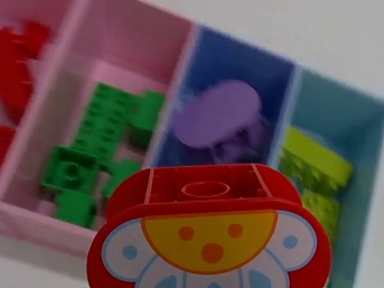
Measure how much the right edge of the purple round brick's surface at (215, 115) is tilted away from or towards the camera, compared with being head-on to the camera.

7 degrees towards the camera

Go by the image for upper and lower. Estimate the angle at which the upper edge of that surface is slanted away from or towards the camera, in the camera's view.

35 degrees away from the camera

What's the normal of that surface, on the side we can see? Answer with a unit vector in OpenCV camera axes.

x=-0.15, y=-0.53, z=-0.84

